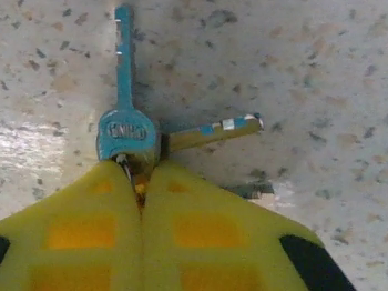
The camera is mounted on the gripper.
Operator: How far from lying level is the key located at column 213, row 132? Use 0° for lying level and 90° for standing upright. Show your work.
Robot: Ends: right column 262, row 120; left column 166, row 144
Axis, left to right (right, down, forward): (0.97, -0.24, -0.06)
Up: (0.02, 0.46, -0.89)
Result: 3 degrees
